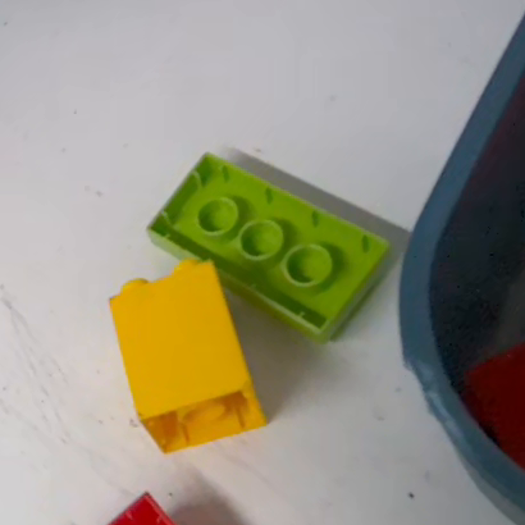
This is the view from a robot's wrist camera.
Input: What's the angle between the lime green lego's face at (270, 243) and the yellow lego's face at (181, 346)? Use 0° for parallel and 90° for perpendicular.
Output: 4°
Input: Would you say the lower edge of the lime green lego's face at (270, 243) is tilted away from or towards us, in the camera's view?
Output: towards
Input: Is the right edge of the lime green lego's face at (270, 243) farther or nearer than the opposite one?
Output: nearer
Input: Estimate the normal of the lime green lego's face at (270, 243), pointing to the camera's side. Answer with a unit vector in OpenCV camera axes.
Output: (-0.17, -0.39, -0.90)
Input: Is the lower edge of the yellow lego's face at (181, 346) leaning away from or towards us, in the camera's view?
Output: towards
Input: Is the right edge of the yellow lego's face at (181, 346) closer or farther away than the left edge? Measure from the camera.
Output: closer
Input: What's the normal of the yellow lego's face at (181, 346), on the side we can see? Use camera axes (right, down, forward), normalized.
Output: (-0.14, -0.45, -0.88)
